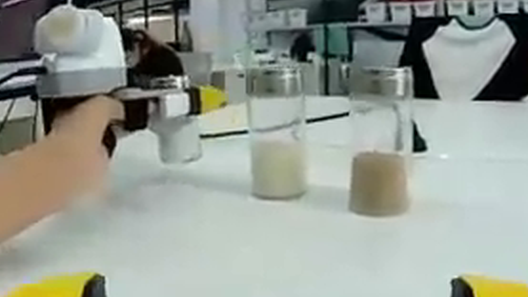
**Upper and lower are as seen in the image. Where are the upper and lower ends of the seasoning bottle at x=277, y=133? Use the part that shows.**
x=273, y=66 and x=281, y=199

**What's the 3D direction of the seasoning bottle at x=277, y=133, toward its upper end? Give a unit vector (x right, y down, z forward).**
x=-0.06, y=-0.97, z=-0.24

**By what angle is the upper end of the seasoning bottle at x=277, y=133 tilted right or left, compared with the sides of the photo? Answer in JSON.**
{"direction": "left", "degrees": 3}

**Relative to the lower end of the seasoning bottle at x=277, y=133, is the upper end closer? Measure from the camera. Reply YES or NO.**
YES

